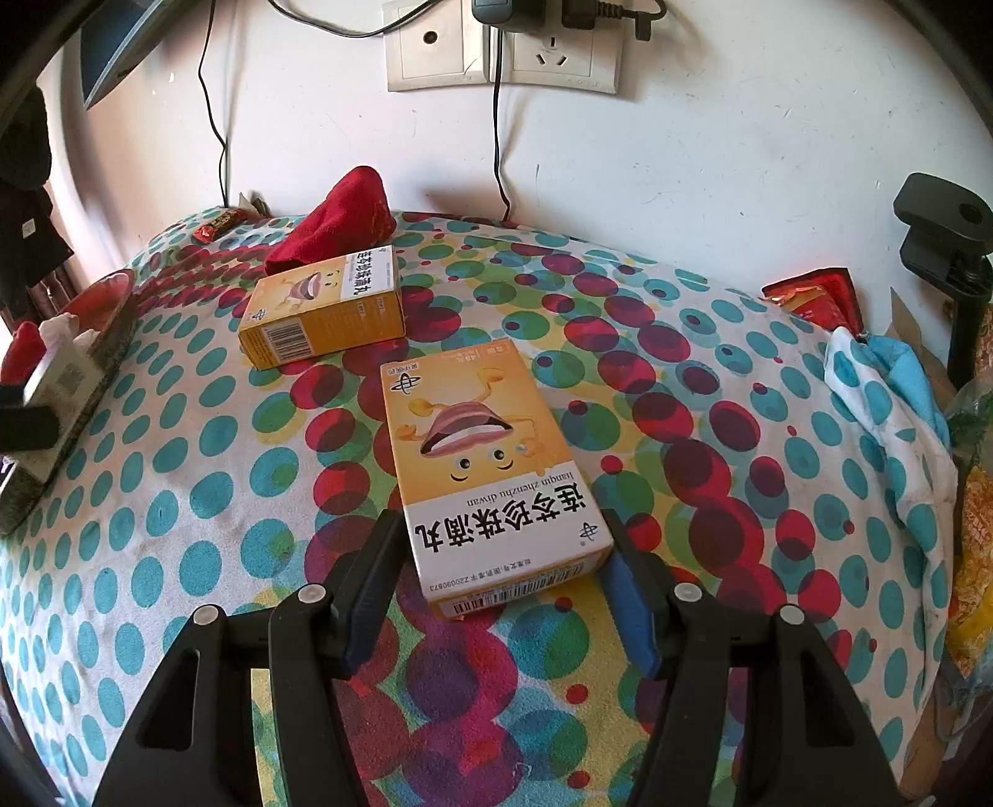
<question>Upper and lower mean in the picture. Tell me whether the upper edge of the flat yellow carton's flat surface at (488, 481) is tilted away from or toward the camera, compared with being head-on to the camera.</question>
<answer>away from the camera</answer>
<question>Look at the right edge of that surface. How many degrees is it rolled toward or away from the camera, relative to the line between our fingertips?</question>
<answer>toward the camera by 1 degree</answer>
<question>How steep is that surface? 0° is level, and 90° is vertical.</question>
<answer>1 degree</answer>
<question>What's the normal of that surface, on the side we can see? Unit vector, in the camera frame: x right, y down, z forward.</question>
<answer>(-0.01, -0.65, -0.76)</answer>
